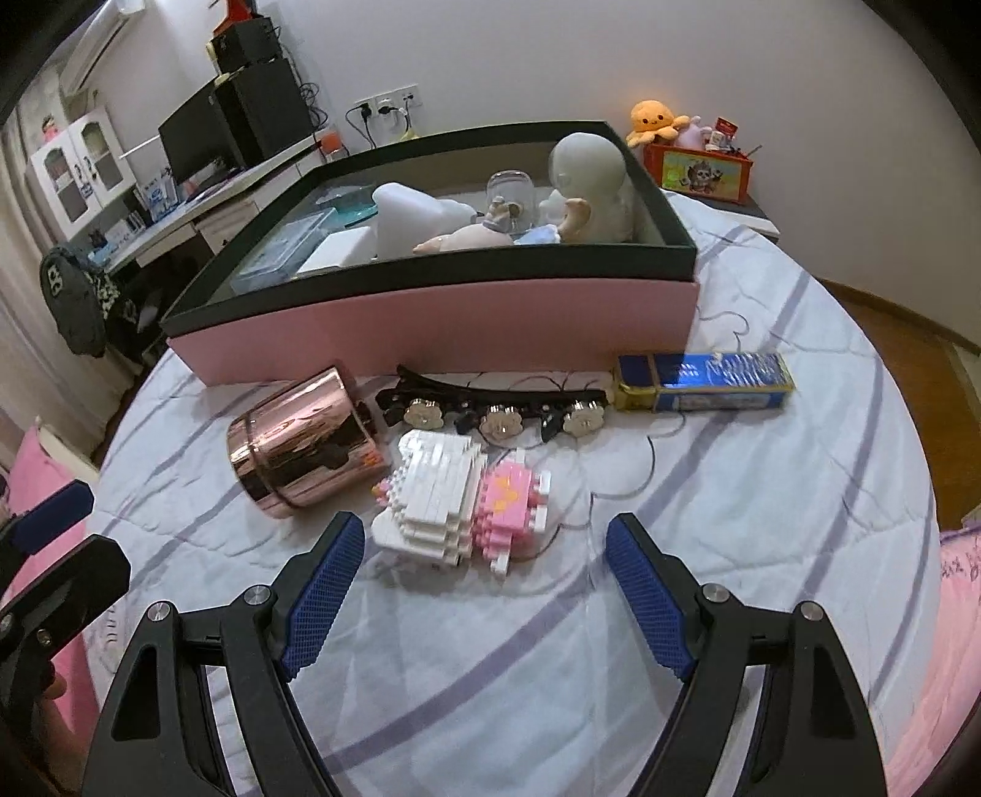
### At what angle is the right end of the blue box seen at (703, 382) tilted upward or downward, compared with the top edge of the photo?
1° up

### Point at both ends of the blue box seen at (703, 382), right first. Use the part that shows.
(794, 382) and (610, 384)

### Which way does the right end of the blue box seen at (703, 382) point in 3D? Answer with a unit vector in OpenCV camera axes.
(0.98, -0.04, -0.18)

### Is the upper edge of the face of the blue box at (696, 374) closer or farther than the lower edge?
Farther

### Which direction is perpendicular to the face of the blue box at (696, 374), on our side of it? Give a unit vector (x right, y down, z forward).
(-0.18, -0.60, -0.78)

